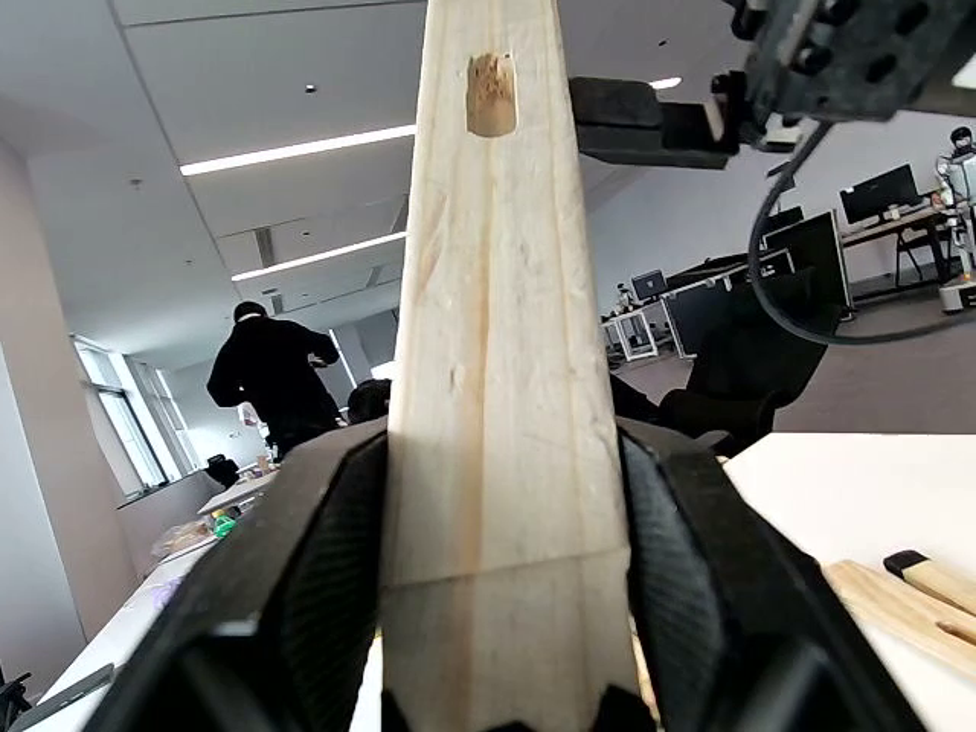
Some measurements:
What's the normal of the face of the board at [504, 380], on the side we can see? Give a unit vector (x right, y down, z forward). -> x=-0.09, y=-0.45, z=-0.89
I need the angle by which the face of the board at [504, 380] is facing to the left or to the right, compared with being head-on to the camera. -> Left by 3 degrees
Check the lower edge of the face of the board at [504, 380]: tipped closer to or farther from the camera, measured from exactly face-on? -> Closer
